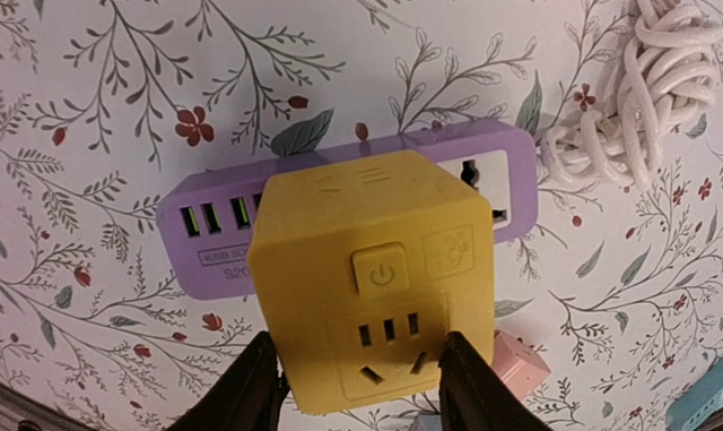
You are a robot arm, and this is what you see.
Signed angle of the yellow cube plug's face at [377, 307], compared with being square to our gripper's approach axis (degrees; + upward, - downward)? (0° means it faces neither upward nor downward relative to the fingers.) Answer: 15
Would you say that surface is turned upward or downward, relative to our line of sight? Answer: Downward
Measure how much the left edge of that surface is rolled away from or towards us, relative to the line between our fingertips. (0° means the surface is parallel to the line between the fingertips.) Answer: Towards us by 8°
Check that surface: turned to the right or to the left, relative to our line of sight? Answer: To the right
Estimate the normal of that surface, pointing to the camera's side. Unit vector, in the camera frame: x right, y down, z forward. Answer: (0.14, 0.33, -0.93)
